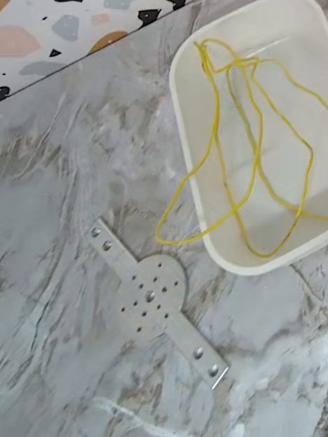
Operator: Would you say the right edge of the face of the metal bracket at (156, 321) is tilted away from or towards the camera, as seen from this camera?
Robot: towards
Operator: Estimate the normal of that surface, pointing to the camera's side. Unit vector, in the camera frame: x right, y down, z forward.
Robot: [-0.50, -0.18, -0.84]
